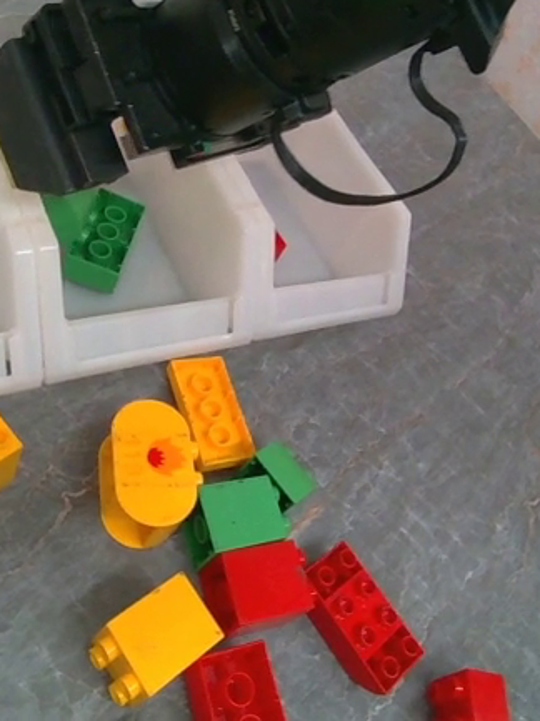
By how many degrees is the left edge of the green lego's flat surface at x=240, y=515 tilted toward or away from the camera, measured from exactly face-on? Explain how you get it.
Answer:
Normal (right, down, forward): [0.38, -0.54, -0.75]
Result: 22 degrees toward the camera
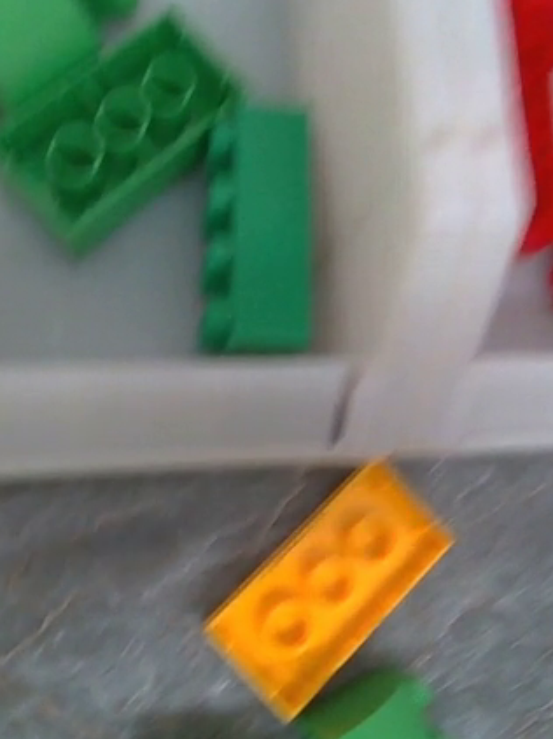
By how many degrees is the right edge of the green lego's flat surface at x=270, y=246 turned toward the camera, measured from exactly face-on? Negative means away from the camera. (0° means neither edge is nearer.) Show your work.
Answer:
Normal (right, down, forward): [0.20, -0.28, -0.94]
Result: -12
